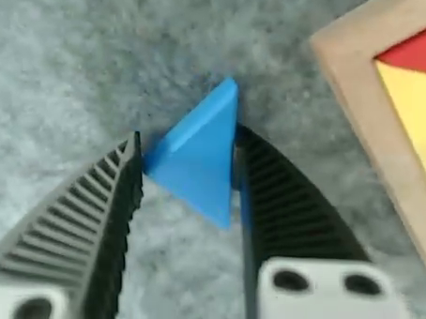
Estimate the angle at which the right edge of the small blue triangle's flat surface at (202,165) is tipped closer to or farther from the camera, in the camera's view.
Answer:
7 degrees farther
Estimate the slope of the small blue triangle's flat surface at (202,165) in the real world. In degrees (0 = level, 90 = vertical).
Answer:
4 degrees
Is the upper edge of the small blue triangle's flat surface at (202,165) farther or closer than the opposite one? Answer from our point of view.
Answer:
closer
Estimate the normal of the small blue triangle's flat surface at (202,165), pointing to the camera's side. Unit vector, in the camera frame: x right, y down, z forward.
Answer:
[0.11, 0.59, -0.80]
